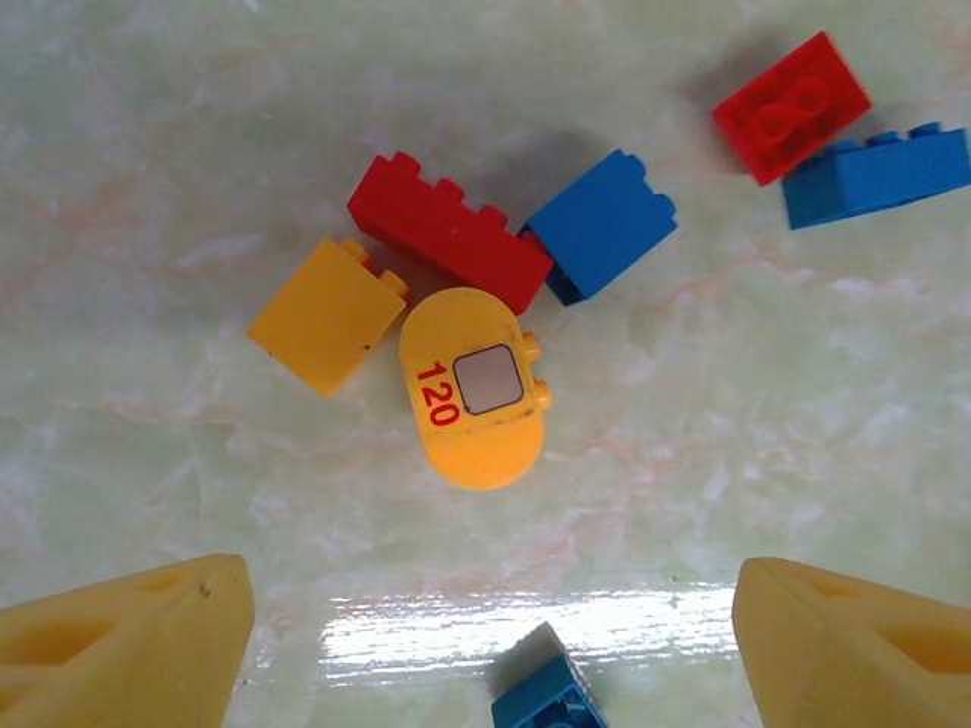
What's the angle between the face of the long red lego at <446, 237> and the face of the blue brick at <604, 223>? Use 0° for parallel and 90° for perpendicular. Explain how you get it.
Normal (right, down, forward): [0.07, 0.05, -1.00]
Other normal: [0.09, 0.03, -1.00]
Result: 2°
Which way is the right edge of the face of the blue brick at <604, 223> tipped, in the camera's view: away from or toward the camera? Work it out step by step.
Normal (right, down, forward): [0.09, 0.03, -1.00]
Result: away from the camera
